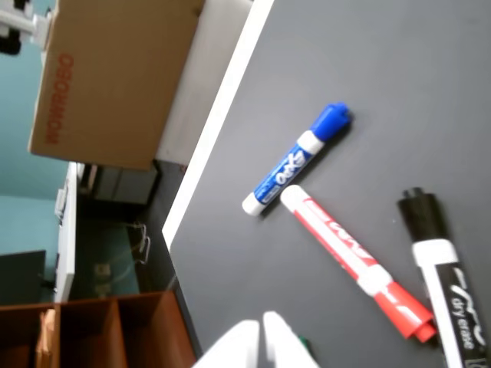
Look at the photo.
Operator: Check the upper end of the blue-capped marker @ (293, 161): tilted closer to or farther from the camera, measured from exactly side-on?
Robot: closer to the camera
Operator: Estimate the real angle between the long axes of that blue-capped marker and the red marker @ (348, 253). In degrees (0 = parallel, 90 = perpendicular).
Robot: 73 degrees
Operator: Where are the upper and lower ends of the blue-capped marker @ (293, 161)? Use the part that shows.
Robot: (345, 105) and (246, 212)
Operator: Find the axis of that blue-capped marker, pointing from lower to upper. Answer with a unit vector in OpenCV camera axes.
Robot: [0.53, -0.64, -0.56]
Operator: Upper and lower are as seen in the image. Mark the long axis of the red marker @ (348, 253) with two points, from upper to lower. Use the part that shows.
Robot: (285, 188) and (429, 337)
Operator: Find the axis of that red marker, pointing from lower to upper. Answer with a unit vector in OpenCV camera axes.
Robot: [-0.42, -0.53, 0.74]
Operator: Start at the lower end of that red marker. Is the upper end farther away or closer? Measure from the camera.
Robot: farther away
